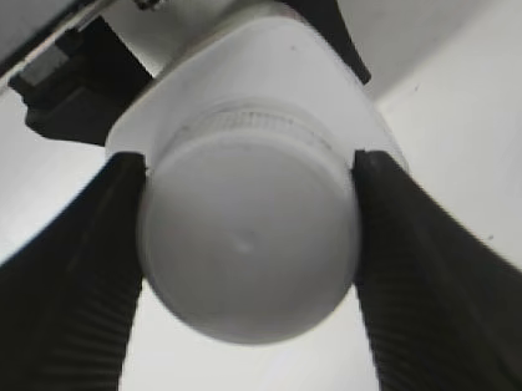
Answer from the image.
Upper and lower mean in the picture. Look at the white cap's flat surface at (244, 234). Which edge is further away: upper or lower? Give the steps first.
Normal (right, down, forward): x=0.01, y=0.39, z=-0.92
Result: lower

